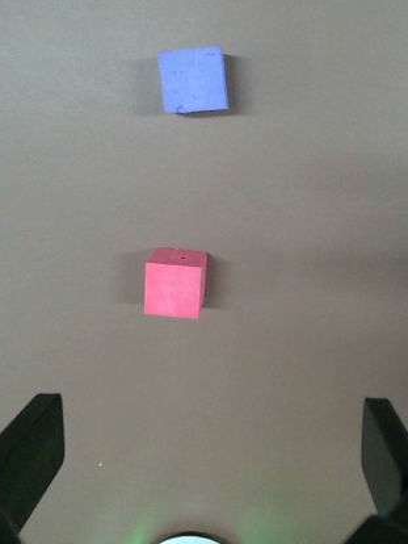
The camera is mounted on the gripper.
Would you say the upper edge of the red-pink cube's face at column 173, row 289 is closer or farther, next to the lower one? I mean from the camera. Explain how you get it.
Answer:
Normal (right, down, forward): (-0.15, 0.29, -0.95)
Result: closer
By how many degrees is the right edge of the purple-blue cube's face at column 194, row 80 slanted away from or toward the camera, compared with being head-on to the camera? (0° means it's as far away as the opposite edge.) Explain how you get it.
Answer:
Normal (right, down, forward): (-0.07, 0.33, -0.94)
Result: toward by 5 degrees
